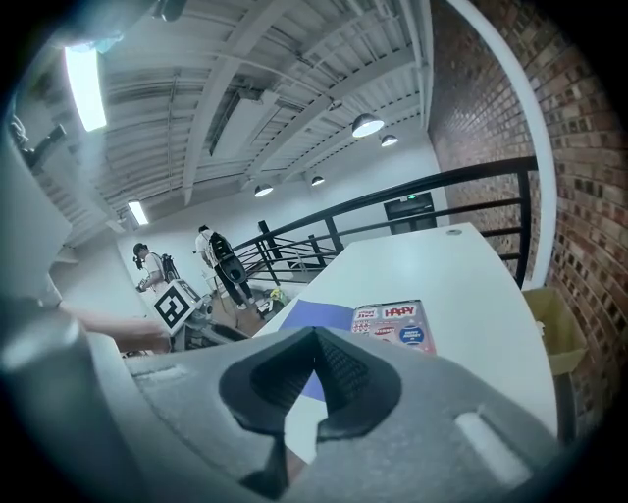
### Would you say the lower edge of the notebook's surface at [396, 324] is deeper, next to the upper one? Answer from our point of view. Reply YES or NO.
NO

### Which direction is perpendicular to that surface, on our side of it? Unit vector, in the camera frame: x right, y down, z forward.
(-0.37, -0.89, -0.26)

